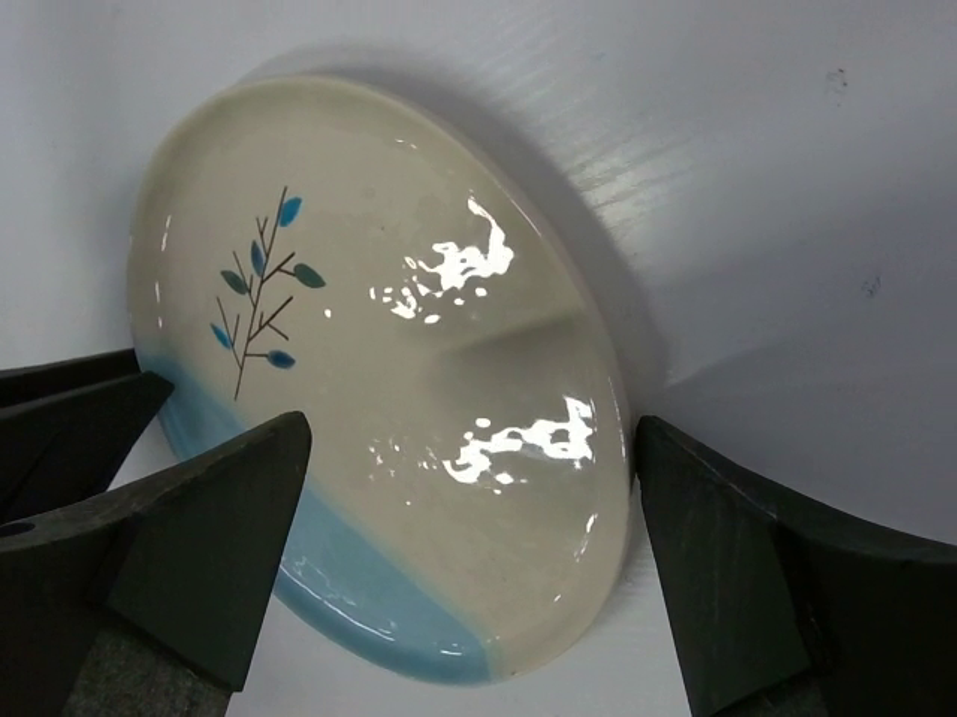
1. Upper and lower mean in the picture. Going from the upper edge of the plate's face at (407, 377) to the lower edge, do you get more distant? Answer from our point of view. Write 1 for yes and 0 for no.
1
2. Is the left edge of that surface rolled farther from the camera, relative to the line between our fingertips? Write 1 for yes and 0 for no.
1
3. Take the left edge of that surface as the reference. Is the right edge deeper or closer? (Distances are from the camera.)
closer
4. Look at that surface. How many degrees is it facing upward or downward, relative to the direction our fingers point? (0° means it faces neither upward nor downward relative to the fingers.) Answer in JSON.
{"direction": "up", "degrees": 30}
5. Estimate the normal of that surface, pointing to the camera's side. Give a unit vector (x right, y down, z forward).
(-0.50, 0.31, -0.81)
